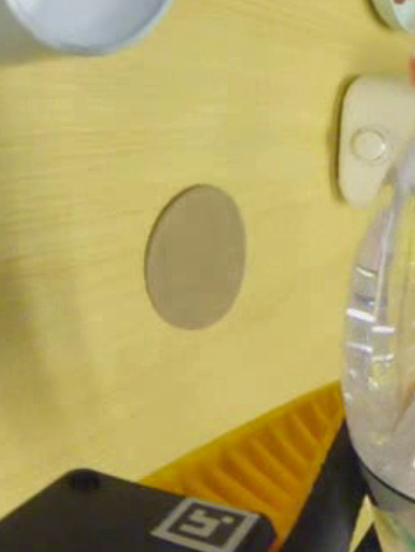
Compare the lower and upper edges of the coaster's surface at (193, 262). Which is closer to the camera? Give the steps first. Normal (right, down, forward): x=0.78, y=0.19, z=-0.60
Result: upper
